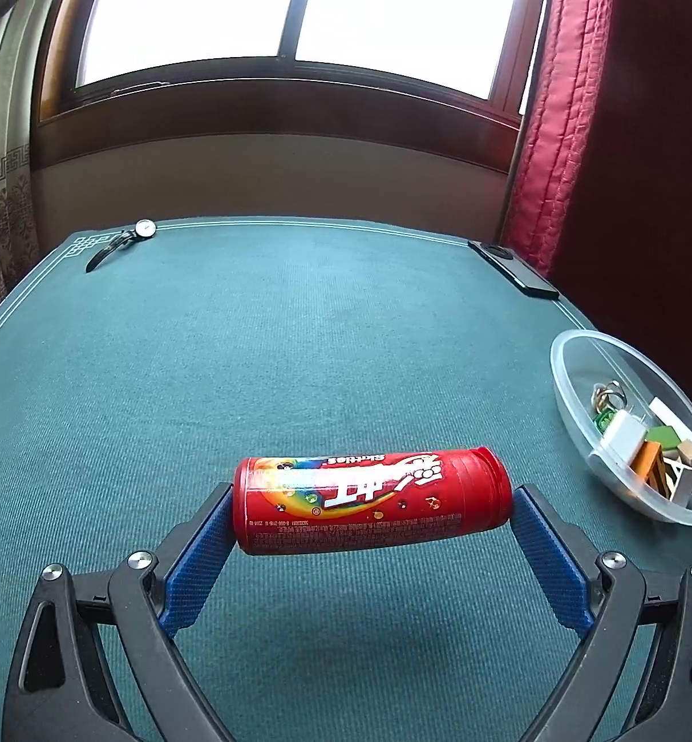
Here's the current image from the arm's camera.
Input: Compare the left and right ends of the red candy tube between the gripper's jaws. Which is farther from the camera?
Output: right
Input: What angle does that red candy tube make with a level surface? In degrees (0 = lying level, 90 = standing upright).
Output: 3°
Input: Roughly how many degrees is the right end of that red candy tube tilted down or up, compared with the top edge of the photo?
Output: up by 4°
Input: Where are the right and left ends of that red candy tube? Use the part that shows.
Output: [510, 486] and [232, 507]
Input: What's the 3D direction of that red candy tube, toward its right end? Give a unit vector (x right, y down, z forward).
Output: [0.99, 0.00, 0.13]
